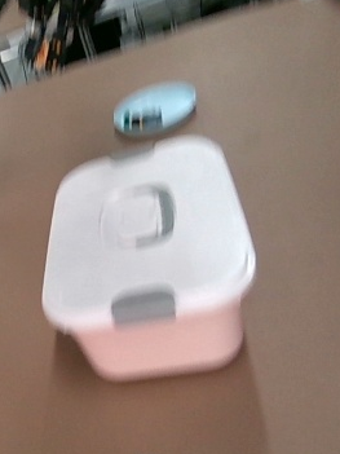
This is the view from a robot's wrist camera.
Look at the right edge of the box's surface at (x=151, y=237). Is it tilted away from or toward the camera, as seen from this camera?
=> toward the camera
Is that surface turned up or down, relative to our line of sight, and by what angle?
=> 48 degrees up
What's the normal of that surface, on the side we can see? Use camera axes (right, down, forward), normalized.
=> [-0.19, -0.74, -0.65]
